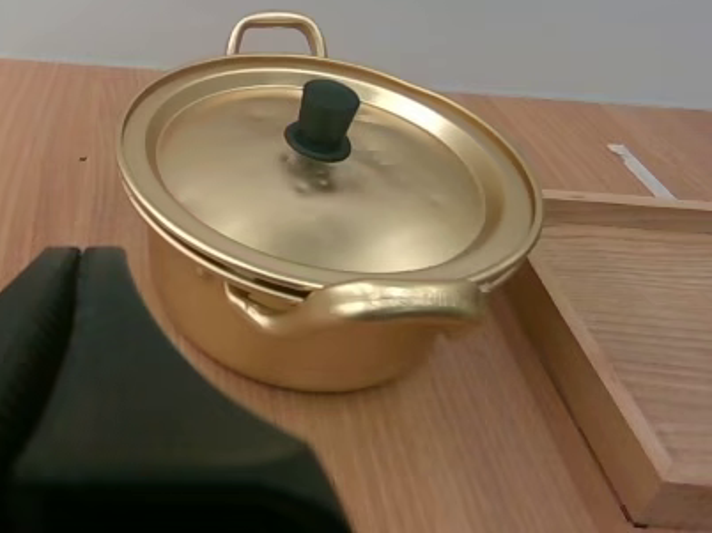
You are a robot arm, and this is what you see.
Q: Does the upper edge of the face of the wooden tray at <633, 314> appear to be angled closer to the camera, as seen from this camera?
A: no
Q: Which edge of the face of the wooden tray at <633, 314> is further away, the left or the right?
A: the right edge
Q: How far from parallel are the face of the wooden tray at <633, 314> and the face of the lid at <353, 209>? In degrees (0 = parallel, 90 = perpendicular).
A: 0 degrees
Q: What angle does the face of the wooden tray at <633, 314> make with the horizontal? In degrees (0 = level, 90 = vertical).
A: 0 degrees
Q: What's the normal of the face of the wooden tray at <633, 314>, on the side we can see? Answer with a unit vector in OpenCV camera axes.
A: (0.23, -0.73, -0.65)
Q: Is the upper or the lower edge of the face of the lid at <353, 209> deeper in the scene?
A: the upper edge
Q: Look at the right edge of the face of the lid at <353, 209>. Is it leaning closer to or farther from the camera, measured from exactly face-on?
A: farther from the camera
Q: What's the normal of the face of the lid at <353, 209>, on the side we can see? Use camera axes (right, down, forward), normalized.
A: (0.23, -0.73, -0.64)
